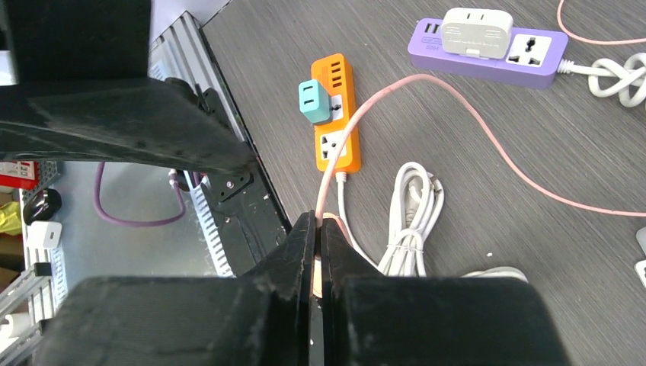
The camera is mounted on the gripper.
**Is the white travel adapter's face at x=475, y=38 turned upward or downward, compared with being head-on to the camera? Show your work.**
Normal (right, down, forward): x=-0.38, y=0.92, z=-0.10
Result: down

